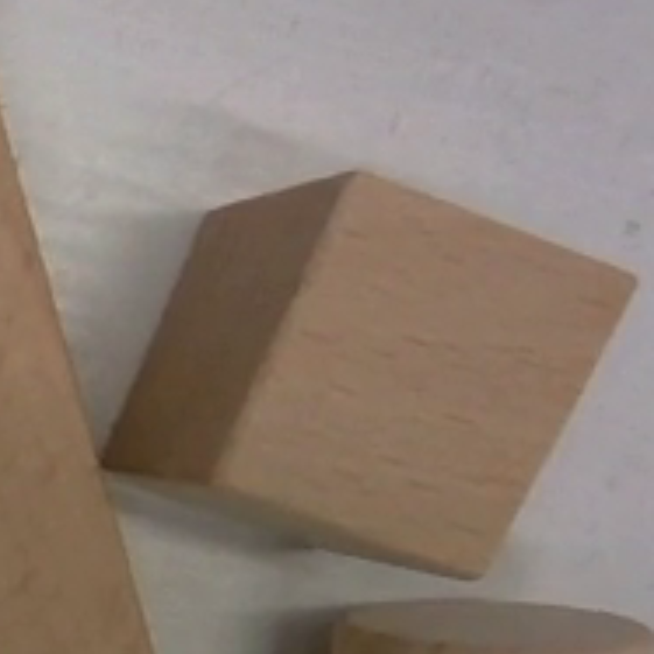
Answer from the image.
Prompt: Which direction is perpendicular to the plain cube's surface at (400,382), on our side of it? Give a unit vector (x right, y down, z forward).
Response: x=0.45, y=0.01, z=-0.89

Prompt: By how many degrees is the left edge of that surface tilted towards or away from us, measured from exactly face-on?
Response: towards us by 29°

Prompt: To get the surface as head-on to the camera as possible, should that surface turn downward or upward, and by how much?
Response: turn it upward by 3°

